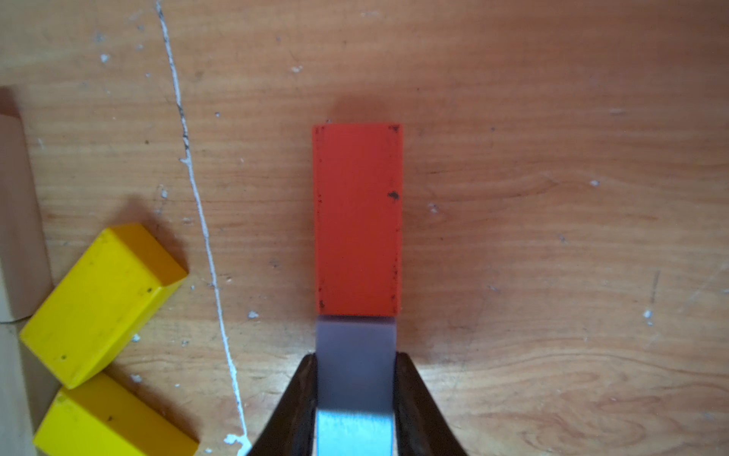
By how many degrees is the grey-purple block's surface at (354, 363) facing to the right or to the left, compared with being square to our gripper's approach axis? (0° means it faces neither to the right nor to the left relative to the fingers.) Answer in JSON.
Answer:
{"direction": "left", "degrees": 2}
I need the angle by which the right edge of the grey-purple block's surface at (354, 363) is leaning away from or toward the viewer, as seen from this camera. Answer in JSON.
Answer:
{"direction": "toward", "degrees": 3}
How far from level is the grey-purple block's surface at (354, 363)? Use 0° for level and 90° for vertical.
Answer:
5°
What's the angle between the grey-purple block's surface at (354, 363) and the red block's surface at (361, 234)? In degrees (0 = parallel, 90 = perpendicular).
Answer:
3°
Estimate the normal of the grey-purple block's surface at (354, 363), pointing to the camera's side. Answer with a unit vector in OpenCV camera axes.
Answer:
(-0.01, 0.05, -1.00)
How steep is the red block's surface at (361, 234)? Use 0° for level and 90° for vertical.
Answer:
2°
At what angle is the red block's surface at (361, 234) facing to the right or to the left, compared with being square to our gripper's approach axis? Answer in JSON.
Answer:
{"direction": "left", "degrees": 4}
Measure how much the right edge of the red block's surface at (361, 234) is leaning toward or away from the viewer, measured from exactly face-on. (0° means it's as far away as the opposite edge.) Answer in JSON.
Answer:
{"direction": "toward", "degrees": 3}
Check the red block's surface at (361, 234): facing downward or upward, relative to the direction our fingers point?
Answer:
Up
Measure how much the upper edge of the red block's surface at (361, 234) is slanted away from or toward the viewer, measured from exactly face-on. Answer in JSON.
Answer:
{"direction": "toward", "degrees": 7}
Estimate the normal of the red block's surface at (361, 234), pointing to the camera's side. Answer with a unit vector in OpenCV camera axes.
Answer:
(-0.04, 0.10, -0.99)
